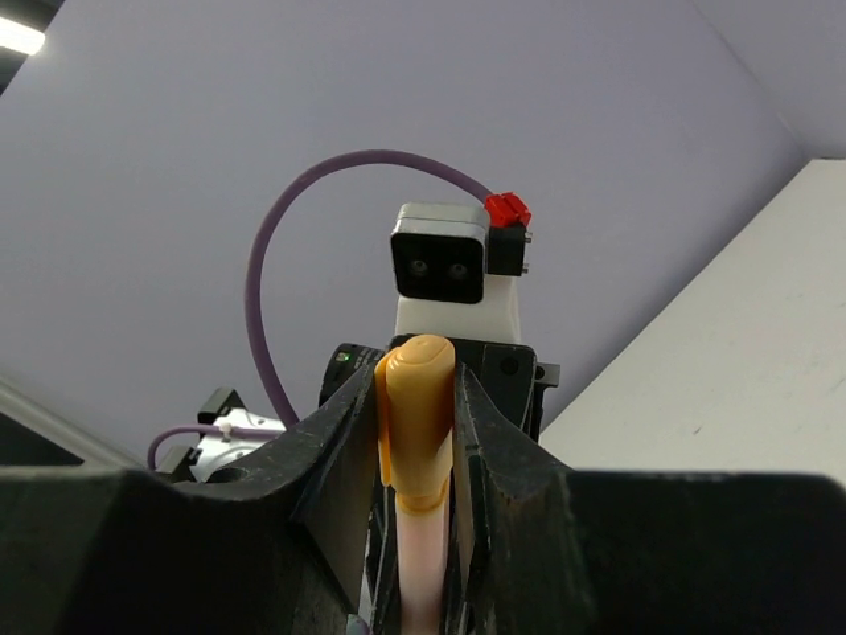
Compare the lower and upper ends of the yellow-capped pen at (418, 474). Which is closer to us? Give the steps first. Ends: upper (412, 335); lower (426, 634)
Axis, lower to upper (right, down, forward): x=-0.03, y=-0.91, z=-0.40
Result: upper
